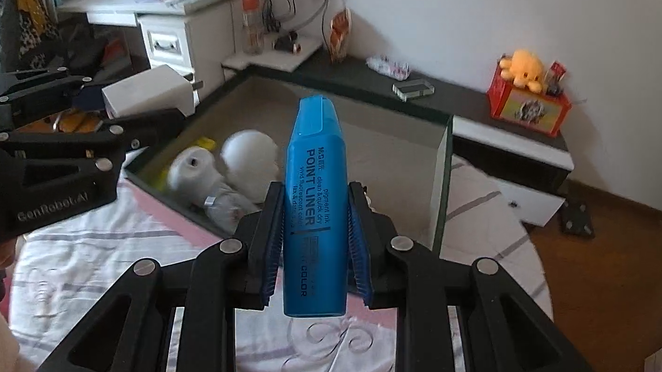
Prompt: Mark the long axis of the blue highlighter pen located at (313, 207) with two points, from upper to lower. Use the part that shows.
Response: (314, 95) and (313, 317)

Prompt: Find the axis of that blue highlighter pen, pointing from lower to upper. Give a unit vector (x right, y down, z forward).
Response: [-0.03, -0.89, 0.46]

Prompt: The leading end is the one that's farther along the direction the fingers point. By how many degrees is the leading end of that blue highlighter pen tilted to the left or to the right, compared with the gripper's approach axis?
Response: 0 degrees

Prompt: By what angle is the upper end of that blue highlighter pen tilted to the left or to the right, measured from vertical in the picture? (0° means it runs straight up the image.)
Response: 0 degrees

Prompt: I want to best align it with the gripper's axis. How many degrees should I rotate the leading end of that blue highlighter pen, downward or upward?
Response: turn it downward by 34 degrees

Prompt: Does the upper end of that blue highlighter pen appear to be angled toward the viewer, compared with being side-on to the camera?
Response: no

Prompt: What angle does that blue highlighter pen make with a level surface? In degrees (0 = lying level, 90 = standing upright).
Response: 11 degrees

